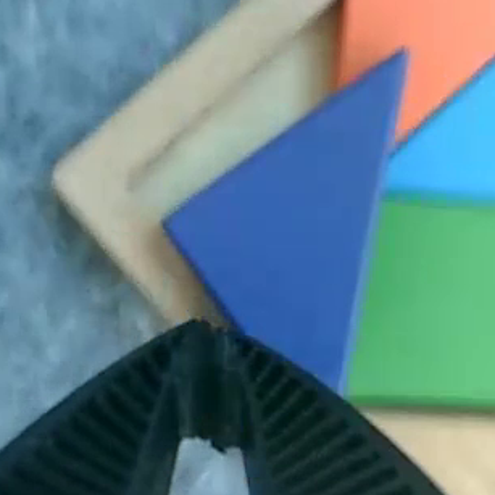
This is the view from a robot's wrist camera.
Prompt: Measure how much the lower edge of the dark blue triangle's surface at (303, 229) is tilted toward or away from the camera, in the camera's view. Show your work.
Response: Normal (right, down, forward): x=-0.03, y=0.02, z=-1.00
Result: 0°

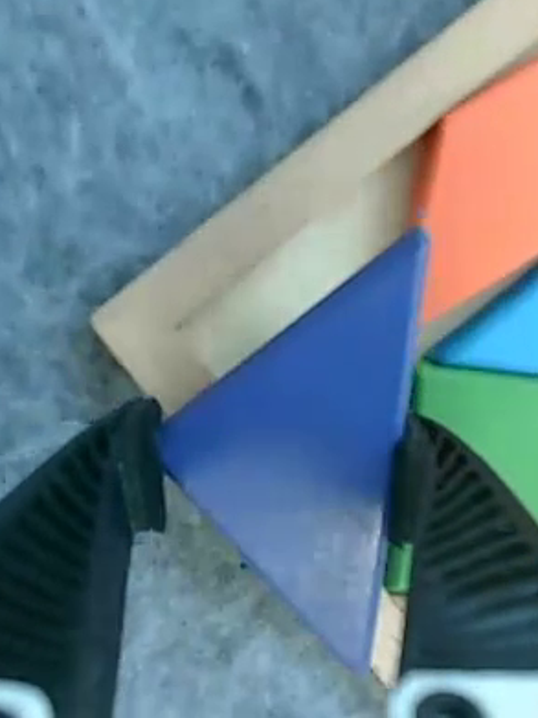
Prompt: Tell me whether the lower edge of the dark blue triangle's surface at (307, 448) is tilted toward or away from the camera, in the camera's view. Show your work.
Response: Normal (right, down, forward): x=-0.16, y=0.18, z=-0.97
Result: away

